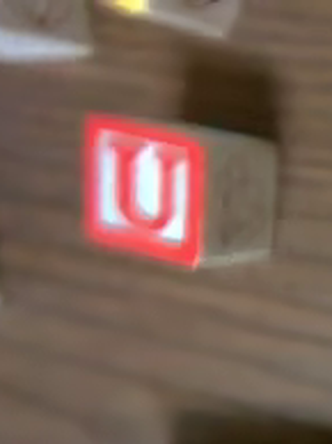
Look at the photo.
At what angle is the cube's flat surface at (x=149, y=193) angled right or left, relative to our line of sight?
Left by 40°.
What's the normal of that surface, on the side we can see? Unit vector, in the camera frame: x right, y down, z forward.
[-0.63, 0.09, -0.77]
